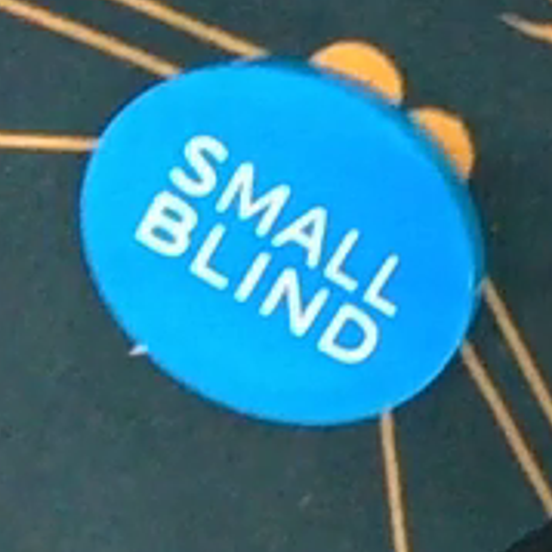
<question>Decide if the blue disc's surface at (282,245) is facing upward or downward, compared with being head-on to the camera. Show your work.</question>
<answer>Normal (right, down, forward): (-0.41, 0.42, -0.81)
Result: down</answer>
